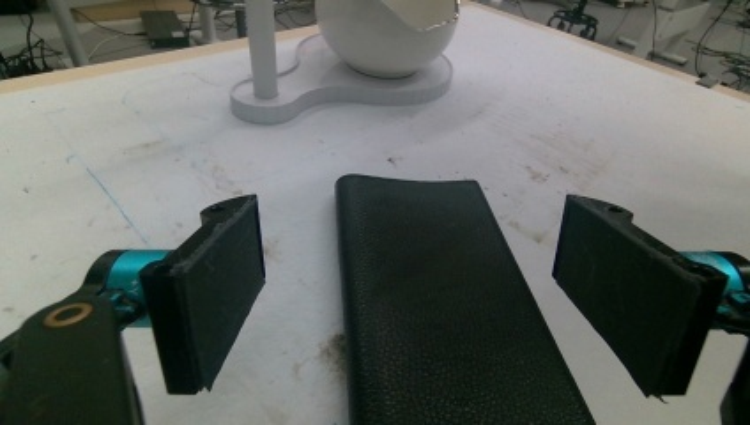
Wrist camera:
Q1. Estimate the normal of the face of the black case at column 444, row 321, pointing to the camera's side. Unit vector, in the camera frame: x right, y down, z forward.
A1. x=0.12, y=-0.74, z=-0.66

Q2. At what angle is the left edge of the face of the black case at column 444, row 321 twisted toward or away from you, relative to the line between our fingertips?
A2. 7 degrees toward me.

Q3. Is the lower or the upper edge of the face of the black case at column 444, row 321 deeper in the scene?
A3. The upper edge.

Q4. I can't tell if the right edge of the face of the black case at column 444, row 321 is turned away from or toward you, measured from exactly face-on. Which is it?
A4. Away from me.

